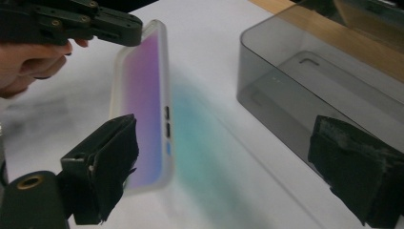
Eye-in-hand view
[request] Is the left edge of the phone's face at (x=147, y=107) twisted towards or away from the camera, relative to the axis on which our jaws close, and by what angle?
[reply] away from the camera by 43 degrees
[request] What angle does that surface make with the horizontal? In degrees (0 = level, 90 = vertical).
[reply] 40 degrees
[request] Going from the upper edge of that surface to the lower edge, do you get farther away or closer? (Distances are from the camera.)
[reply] closer
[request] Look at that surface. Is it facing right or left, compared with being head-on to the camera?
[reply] left
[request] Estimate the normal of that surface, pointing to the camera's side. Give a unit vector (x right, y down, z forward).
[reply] x=-0.68, y=-0.26, z=-0.68
